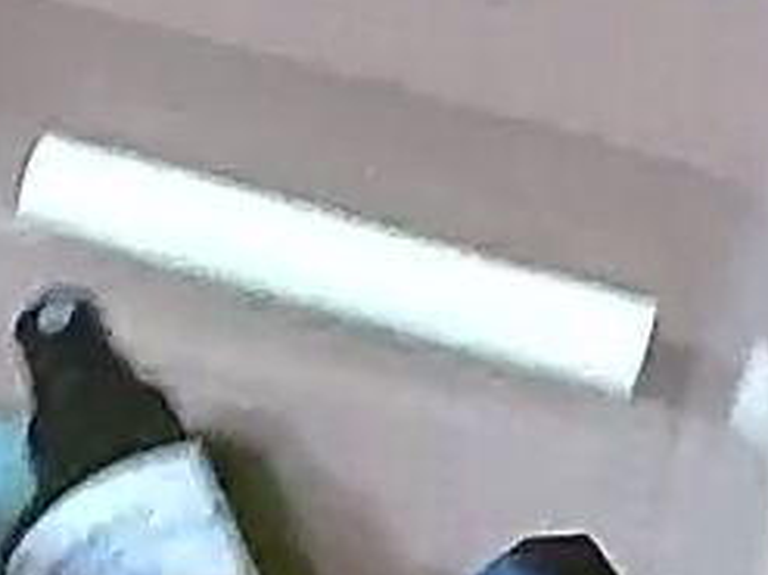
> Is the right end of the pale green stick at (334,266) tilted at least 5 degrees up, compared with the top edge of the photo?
no
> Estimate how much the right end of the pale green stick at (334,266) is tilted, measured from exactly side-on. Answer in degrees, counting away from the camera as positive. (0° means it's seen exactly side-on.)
-7
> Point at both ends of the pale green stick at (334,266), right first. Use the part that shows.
(648,358) and (19,172)
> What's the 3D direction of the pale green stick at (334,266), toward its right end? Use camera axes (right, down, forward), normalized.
[0.95, 0.28, -0.10]
